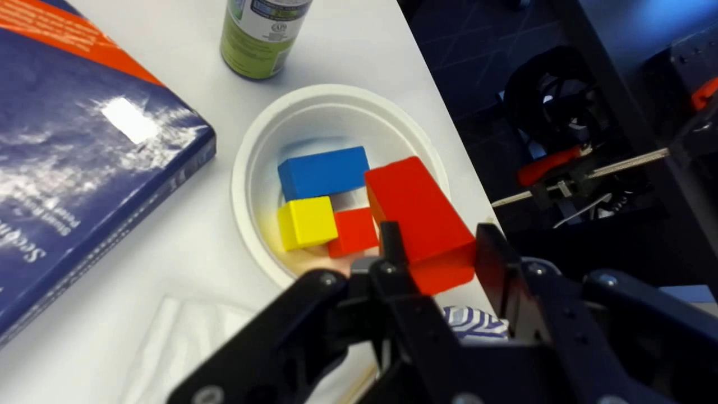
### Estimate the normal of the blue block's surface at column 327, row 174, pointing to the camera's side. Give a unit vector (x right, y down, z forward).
[0.38, -0.21, -0.90]

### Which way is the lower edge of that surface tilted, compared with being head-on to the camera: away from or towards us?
towards

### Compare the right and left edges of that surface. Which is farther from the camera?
right

